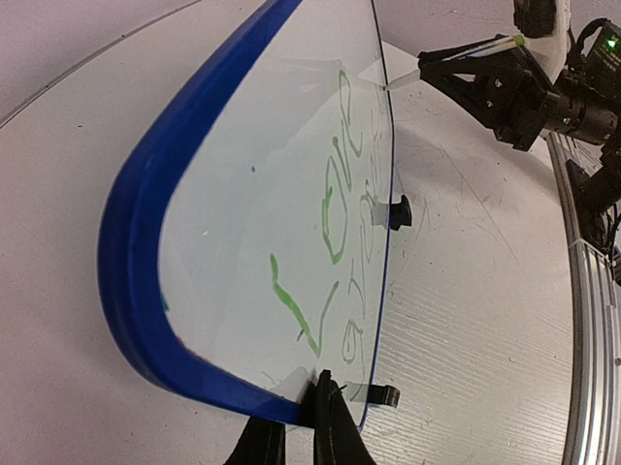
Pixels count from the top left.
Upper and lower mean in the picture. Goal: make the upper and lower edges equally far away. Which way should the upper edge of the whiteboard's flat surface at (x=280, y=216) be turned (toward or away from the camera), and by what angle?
turn it 1 deg toward the camera
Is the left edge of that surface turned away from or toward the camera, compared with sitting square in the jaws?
toward the camera
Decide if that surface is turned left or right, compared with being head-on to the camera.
right
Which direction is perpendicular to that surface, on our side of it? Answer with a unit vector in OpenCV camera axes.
[0.94, 0.01, -0.34]
